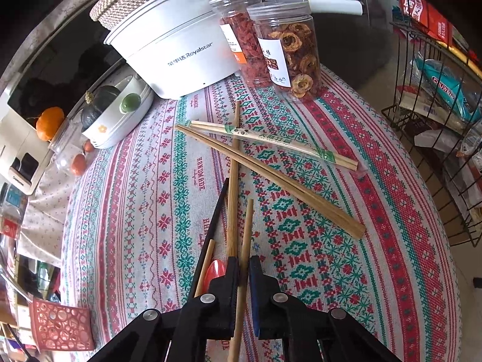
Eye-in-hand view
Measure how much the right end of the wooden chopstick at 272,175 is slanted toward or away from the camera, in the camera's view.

35 deg toward the camera

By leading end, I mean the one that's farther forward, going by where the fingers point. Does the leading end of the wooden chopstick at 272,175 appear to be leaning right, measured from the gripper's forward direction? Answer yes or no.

no

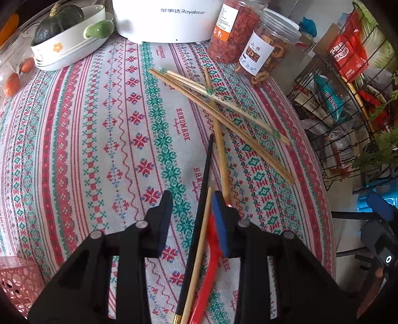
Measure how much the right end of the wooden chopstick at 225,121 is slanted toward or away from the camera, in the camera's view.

0 deg

